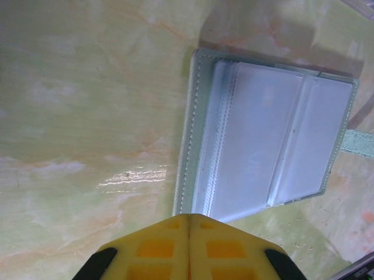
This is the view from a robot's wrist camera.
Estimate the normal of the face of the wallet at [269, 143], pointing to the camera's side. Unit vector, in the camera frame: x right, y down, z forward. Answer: (0.51, 0.31, -0.80)
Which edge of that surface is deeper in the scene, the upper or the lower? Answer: Lower
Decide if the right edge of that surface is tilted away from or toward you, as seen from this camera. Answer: Away
